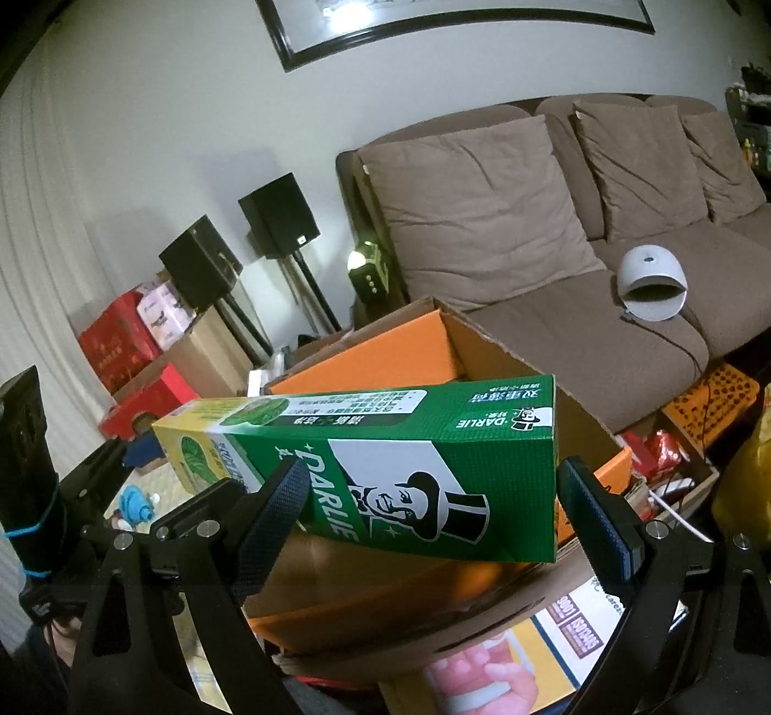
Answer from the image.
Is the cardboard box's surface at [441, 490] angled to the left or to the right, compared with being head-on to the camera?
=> left
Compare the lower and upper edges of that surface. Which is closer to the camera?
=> upper
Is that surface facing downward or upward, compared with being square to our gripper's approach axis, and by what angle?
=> 5 deg down
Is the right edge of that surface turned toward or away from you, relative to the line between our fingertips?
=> toward
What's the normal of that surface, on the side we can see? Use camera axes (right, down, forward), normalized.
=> x=-0.41, y=0.30, z=-0.86
